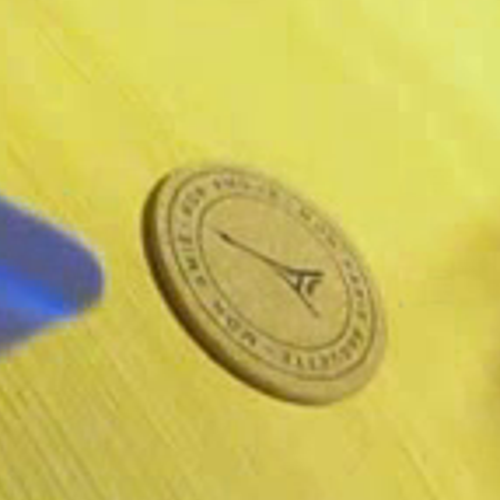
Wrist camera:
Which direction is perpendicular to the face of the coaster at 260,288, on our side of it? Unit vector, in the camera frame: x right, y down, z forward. [0.58, -0.56, -0.59]
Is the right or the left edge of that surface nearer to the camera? the left edge
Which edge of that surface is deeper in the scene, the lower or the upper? the upper edge
